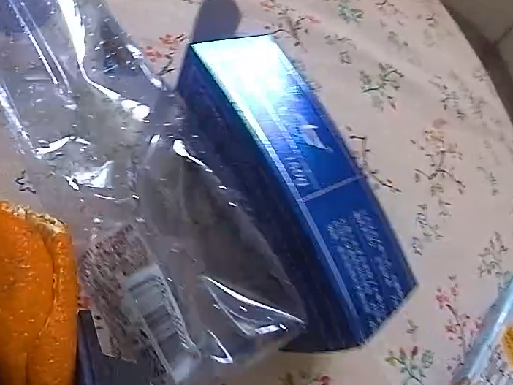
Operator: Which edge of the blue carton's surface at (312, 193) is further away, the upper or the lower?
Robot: Upper.
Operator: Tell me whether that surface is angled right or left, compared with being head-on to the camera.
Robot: Right.
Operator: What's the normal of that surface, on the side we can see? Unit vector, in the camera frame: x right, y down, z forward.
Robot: [0.47, -0.45, -0.76]
